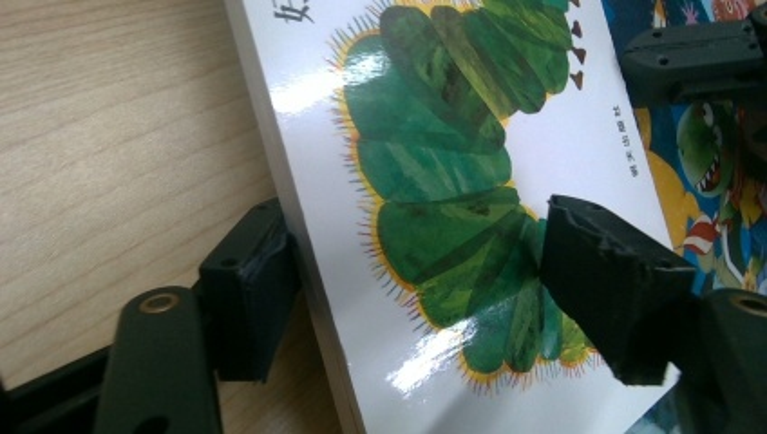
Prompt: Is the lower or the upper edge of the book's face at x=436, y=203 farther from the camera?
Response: upper

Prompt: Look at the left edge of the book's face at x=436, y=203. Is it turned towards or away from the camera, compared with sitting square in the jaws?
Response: towards

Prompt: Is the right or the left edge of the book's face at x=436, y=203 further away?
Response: right

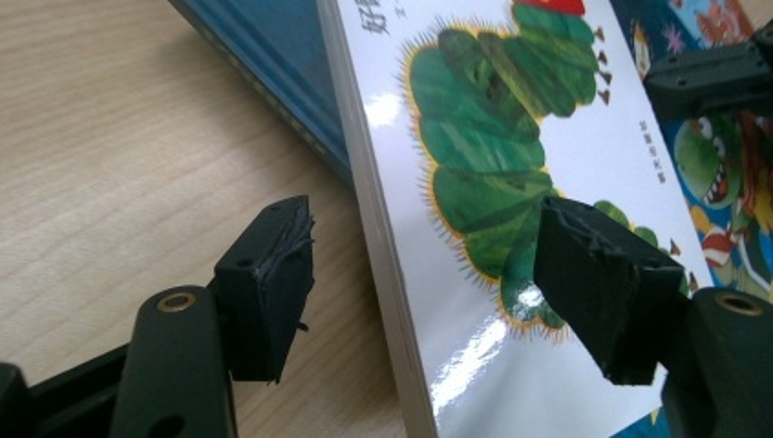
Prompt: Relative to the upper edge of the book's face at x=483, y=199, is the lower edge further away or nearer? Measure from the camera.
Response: nearer

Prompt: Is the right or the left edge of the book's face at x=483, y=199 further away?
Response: right

